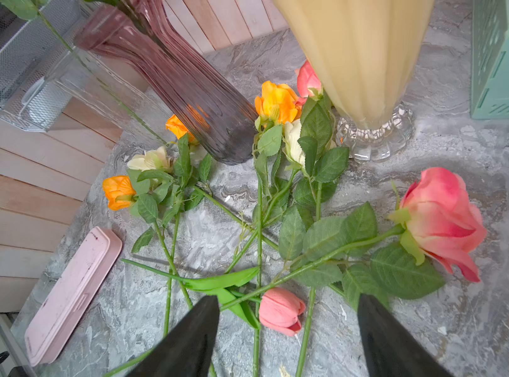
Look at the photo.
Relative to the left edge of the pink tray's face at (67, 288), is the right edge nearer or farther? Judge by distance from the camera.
Nearer
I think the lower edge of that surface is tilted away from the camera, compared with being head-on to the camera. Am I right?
No
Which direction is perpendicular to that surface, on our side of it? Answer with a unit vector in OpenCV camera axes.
x=-0.52, y=-0.40, z=-0.76
